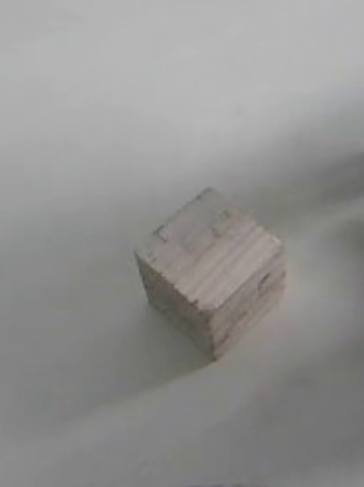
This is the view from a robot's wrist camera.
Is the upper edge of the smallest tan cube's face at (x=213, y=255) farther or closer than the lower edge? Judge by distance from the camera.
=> Farther.
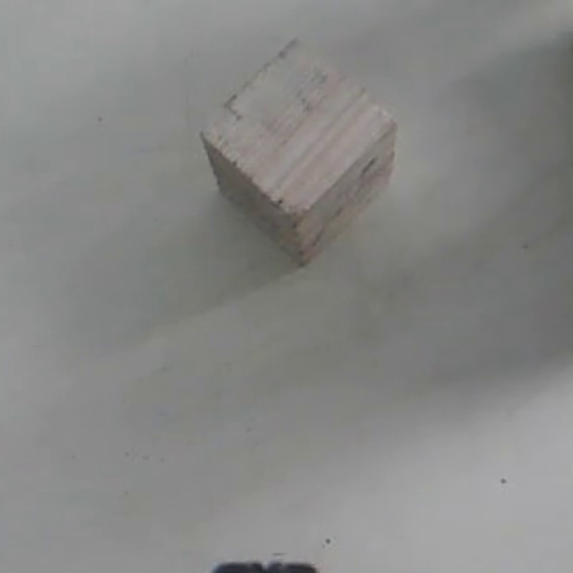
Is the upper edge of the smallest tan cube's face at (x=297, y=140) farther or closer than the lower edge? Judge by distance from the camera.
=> Farther.
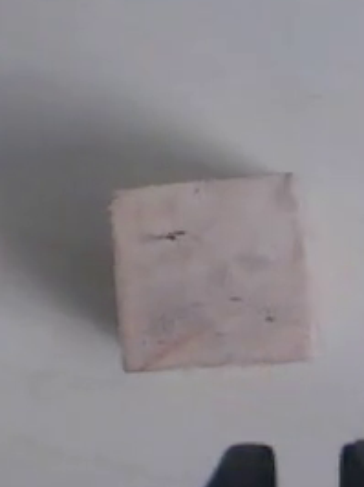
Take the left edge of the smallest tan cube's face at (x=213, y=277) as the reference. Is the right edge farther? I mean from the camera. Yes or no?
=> No.
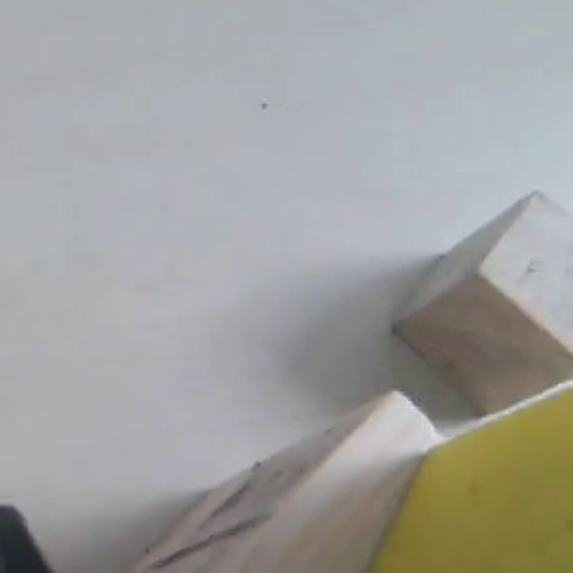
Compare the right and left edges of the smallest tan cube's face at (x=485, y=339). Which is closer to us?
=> Right.
